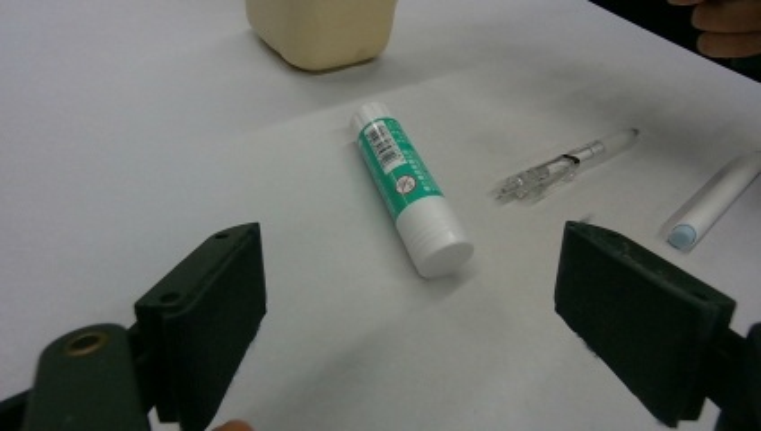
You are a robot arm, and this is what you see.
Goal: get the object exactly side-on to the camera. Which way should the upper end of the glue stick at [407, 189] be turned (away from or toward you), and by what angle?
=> turn it toward me by 38°
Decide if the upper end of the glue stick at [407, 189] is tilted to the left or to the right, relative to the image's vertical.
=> left
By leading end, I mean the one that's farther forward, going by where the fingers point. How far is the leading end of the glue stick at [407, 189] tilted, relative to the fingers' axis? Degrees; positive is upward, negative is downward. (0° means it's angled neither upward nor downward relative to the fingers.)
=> 36
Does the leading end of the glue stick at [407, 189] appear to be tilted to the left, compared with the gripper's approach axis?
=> yes
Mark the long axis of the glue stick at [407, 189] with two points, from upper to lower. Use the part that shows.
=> [361, 107] and [452, 271]
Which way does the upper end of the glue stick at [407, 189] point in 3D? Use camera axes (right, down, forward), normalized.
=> x=-0.36, y=-0.75, z=0.56
